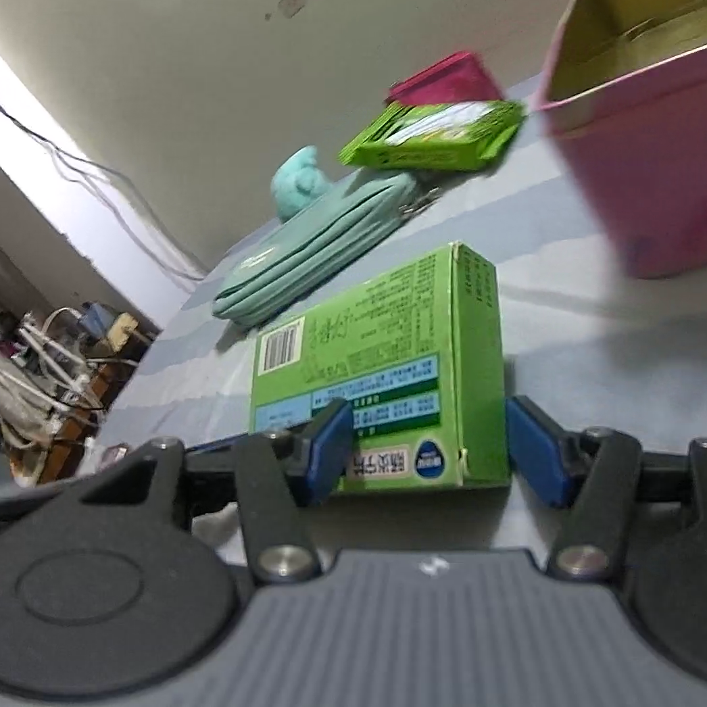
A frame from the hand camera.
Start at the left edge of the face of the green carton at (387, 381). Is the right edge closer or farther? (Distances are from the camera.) closer
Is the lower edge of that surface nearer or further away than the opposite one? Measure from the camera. nearer
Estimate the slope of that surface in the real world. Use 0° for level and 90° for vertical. 23 degrees
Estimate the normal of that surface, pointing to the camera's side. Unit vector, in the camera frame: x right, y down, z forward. (-0.72, -0.27, -0.63)
